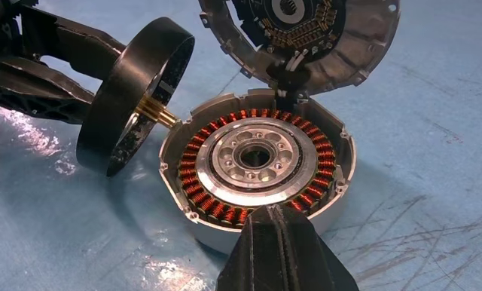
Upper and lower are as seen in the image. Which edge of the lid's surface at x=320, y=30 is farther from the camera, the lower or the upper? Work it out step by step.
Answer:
Normal (right, down, forward): [-0.56, 0.63, -0.54]
Result: Lower.
